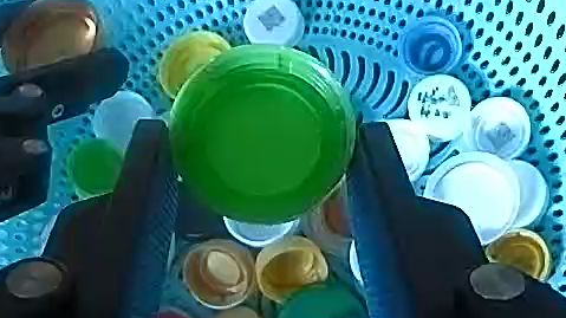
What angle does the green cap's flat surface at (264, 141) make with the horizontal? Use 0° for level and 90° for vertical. 30°
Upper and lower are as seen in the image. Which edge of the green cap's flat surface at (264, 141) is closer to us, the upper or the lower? Upper
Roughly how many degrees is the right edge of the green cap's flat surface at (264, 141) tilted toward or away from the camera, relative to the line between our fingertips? Toward by 4°
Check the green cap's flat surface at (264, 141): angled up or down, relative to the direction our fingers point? Up
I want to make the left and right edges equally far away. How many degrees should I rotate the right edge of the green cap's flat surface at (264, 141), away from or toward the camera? Turn it away from the camera by 3°
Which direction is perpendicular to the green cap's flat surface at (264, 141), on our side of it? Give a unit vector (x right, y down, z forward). x=-0.03, y=0.23, z=-0.97
